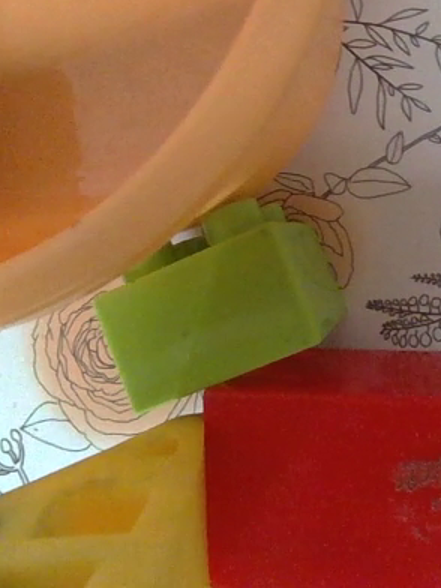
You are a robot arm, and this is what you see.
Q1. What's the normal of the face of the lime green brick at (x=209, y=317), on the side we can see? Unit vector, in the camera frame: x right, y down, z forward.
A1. [-0.34, 0.06, -0.94]

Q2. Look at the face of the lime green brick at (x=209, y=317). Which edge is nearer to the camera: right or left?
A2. Right

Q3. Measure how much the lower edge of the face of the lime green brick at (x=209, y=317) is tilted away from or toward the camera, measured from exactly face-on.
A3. 6 deg away

